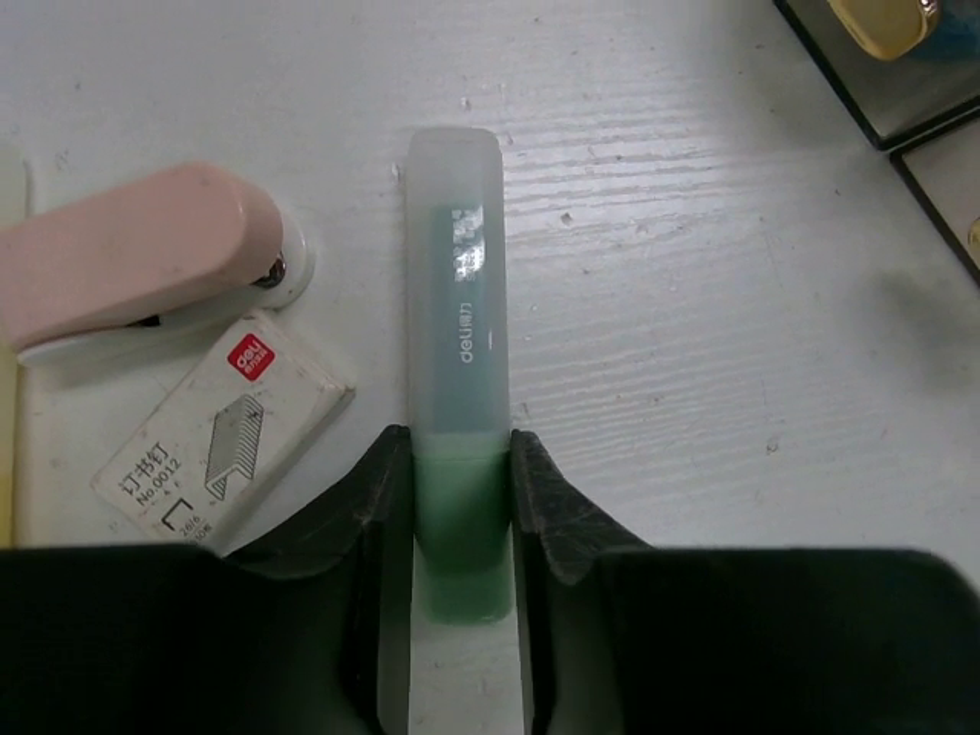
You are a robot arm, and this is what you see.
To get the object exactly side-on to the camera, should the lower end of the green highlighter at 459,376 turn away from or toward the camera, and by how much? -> turn it 3° away from the camera
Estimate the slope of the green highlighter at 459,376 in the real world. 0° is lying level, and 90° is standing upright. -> 3°
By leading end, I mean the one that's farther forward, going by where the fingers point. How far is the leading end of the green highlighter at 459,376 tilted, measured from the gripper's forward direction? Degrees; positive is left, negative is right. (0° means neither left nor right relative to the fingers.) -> 1
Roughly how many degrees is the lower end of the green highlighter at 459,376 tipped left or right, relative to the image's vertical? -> 1° right
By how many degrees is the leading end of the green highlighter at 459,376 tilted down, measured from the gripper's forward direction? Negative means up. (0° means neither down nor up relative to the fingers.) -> -36
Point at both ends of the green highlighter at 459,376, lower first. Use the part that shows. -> 465,624 and 454,129
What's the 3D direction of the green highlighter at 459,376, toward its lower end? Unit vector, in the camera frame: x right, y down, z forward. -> [0.02, 1.00, -0.06]
